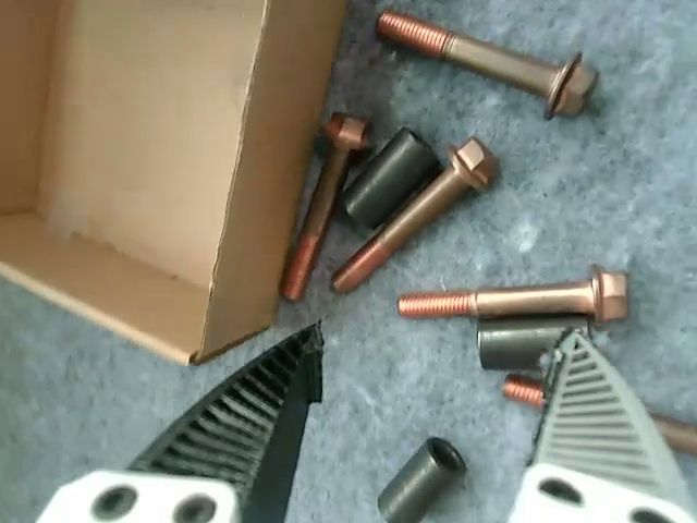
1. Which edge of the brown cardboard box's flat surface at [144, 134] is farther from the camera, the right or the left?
The left edge.
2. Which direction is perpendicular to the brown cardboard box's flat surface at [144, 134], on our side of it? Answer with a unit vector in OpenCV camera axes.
x=-0.38, y=0.12, z=-0.92
